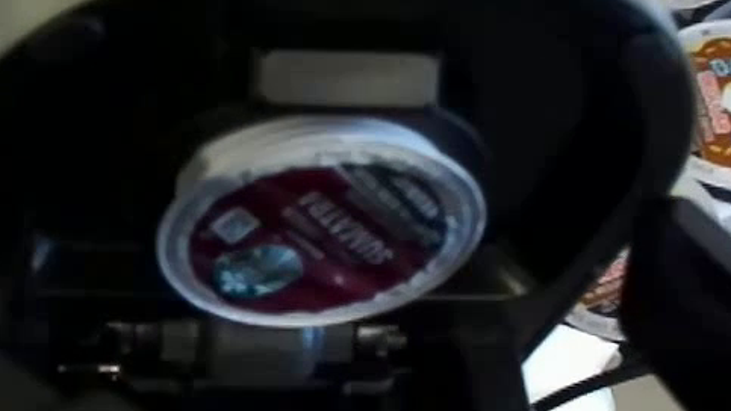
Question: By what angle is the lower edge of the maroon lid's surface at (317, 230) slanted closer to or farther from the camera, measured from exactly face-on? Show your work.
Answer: Normal (right, down, forward): [0.20, 0.77, -0.60]
Result: Farther by 53°

